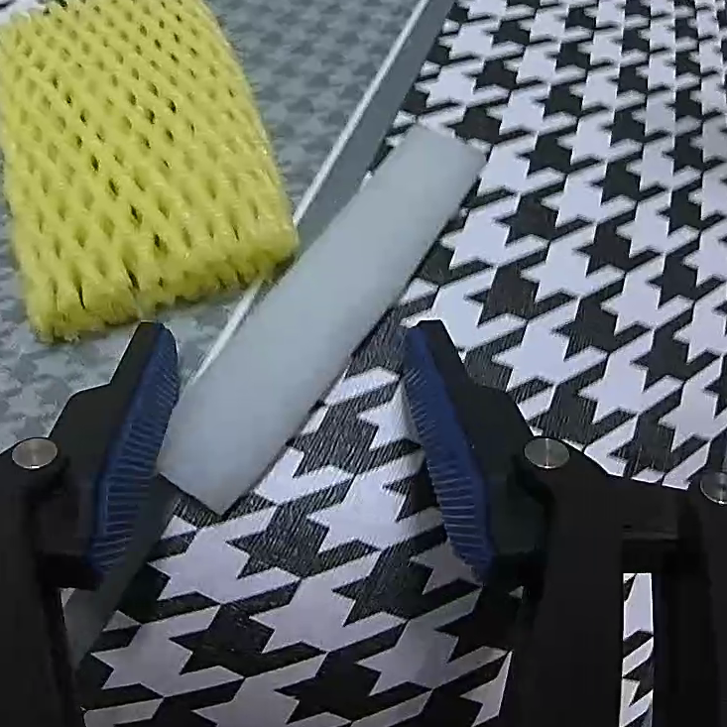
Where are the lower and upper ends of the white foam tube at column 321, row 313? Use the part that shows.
column 176, row 485 and column 459, row 135
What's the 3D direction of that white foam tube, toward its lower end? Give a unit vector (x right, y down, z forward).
x=-0.56, y=0.76, z=-0.33
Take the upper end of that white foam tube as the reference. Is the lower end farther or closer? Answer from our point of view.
Closer.
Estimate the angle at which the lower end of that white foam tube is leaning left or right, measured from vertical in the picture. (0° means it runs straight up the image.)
Left by 39 degrees.
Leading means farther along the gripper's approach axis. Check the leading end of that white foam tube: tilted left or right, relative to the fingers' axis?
Right.
